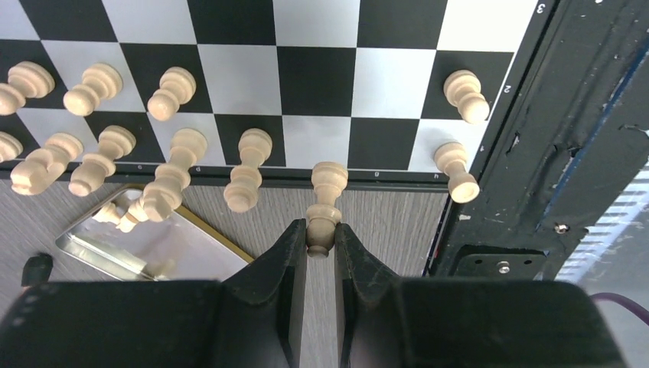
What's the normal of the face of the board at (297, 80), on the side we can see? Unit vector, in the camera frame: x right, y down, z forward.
(-0.03, 0.68, -0.73)
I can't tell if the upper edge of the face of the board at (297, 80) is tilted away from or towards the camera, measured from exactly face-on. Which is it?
Towards the camera
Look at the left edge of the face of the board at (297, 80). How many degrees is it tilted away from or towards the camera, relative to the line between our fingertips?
Away from the camera by 2°
